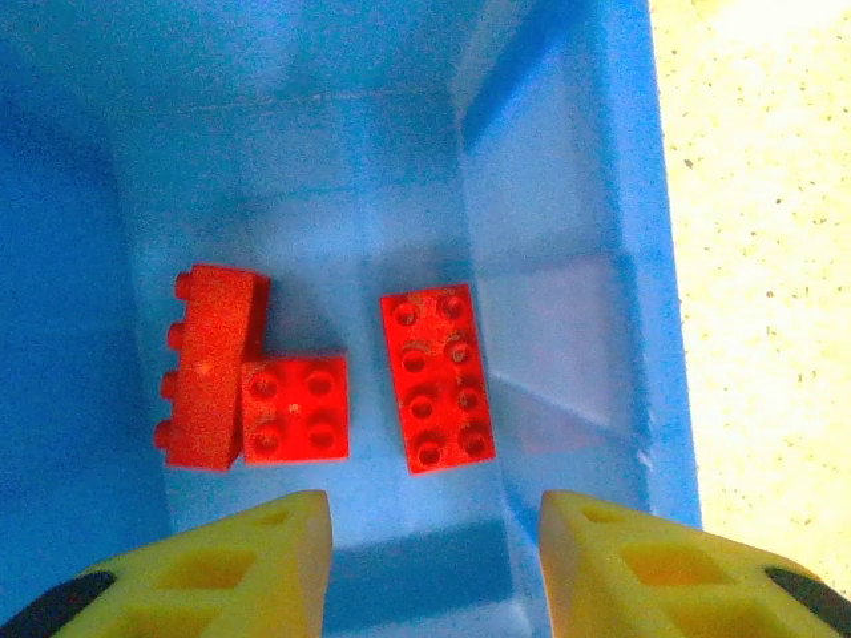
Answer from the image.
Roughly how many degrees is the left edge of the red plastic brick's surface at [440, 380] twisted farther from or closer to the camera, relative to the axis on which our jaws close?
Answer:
8 degrees closer to the camera.
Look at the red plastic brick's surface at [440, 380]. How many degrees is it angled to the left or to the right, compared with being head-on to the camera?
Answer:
8 degrees to the right.
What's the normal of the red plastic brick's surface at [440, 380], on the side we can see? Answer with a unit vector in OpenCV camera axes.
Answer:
[0.12, 0.03, -0.99]
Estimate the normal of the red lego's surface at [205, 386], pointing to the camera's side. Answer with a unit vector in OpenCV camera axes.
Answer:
[0.11, 0.05, -0.99]
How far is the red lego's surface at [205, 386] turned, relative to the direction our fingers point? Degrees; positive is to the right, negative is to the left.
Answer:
8
